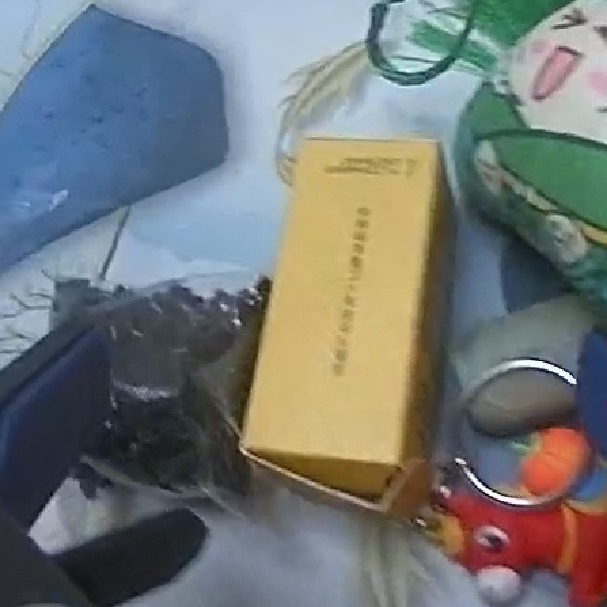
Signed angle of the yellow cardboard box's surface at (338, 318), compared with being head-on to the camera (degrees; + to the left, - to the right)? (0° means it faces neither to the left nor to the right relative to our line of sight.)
13
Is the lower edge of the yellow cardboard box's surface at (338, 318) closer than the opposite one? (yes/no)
Yes
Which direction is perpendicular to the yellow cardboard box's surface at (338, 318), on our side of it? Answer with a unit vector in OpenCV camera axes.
(-0.23, -0.38, -0.90)
